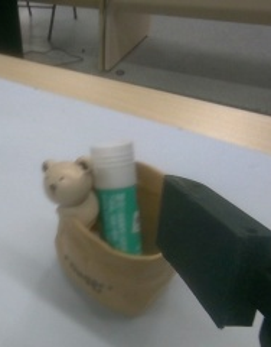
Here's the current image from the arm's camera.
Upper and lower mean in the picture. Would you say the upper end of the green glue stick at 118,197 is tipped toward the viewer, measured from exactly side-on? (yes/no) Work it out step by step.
Ends: upper 112,142; lower 123,254
Axis, lower to upper (right, down, forward): x=-0.08, y=-0.98, z=-0.16
Result: Yes
